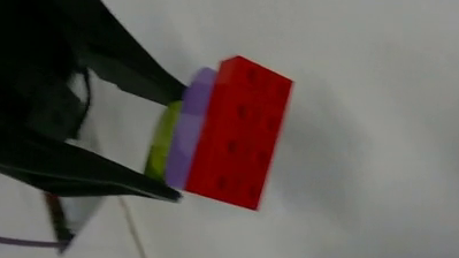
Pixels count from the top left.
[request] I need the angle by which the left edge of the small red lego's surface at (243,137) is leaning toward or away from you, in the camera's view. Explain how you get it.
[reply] Normal (right, down, forward): x=0.33, y=-0.05, z=-0.94
Result: 21 degrees toward me
